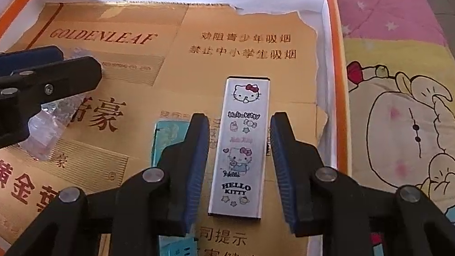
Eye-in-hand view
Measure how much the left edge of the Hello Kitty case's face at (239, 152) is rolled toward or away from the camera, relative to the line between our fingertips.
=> 6 degrees away from the camera
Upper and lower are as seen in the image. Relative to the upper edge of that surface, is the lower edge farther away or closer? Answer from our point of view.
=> closer
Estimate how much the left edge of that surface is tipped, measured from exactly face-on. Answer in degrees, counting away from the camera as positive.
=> 6
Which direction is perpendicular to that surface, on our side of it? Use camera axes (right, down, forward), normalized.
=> [-0.14, -0.39, -0.91]
